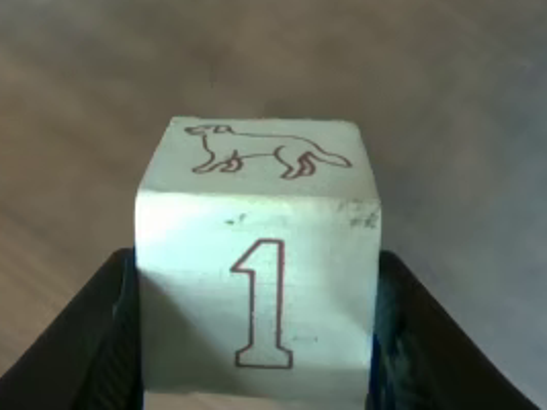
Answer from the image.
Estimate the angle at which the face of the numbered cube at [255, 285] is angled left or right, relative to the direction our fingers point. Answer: left by 3°
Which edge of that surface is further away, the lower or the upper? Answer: lower
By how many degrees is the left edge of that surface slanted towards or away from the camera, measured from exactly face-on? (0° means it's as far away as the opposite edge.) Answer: away by 4°
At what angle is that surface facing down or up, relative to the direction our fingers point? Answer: up by 18°
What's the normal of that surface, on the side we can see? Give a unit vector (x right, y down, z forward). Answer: (-0.03, 0.35, -0.94)
